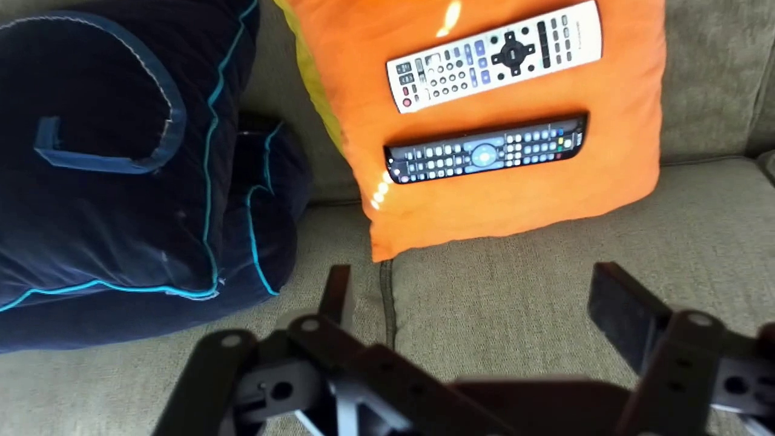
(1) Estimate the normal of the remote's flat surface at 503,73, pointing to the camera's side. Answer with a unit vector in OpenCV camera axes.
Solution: [-0.09, 0.42, -0.90]
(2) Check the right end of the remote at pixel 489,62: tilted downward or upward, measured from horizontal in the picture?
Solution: Up.
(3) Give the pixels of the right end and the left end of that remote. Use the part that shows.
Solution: 601,27 and 391,92
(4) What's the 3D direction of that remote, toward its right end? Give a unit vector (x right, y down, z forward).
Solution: [0.95, -0.24, -0.21]
